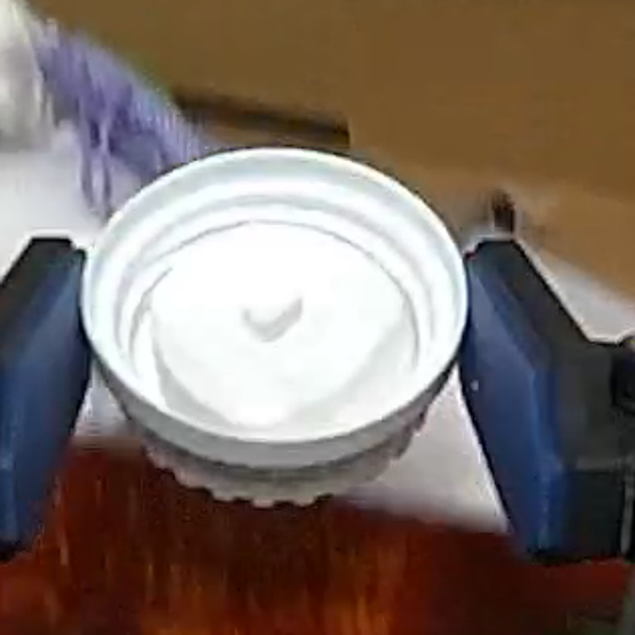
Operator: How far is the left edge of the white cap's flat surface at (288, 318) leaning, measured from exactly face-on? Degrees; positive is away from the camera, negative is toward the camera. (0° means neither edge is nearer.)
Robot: -1
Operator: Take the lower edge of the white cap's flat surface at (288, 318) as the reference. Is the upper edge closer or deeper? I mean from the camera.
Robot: Deeper
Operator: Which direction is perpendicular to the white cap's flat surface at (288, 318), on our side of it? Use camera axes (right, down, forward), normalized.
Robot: x=0.04, y=-0.51, z=-0.86
